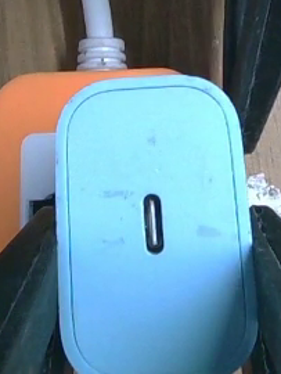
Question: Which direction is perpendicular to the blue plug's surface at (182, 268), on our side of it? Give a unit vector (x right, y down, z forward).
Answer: x=-0.01, y=0.01, z=-1.00

